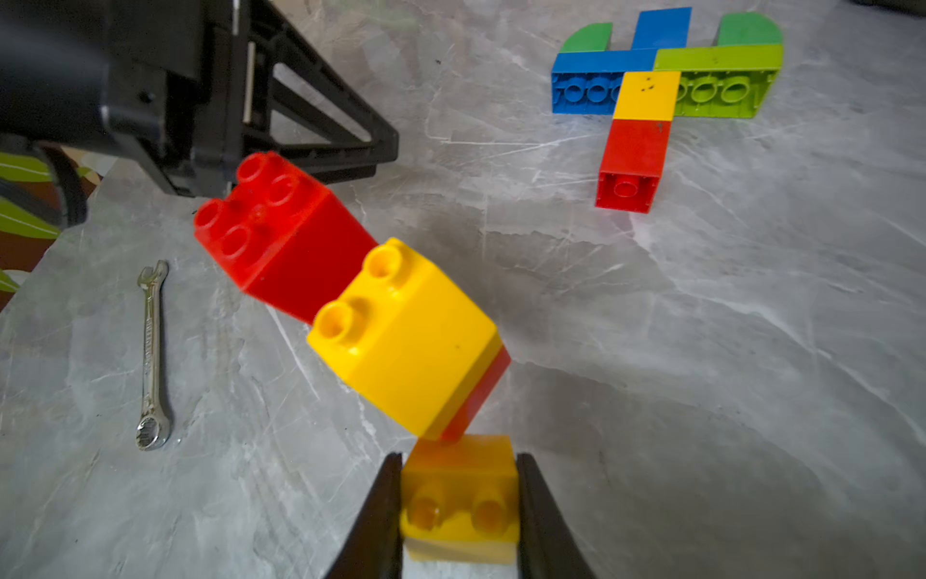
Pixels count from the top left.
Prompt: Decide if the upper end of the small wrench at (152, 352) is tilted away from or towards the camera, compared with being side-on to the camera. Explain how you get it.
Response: Ends: upper (152, 259); lower (152, 449)
Axis, lower to upper (right, down, forward): [-0.50, -0.69, 0.52]
Result: away

